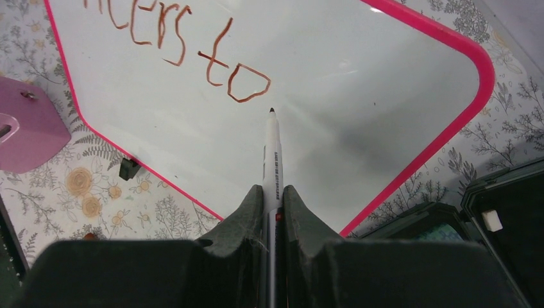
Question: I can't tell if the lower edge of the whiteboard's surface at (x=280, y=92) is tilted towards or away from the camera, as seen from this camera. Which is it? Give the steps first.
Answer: Normal (right, down, forward): (-0.43, 0.58, -0.69)
Result: Away

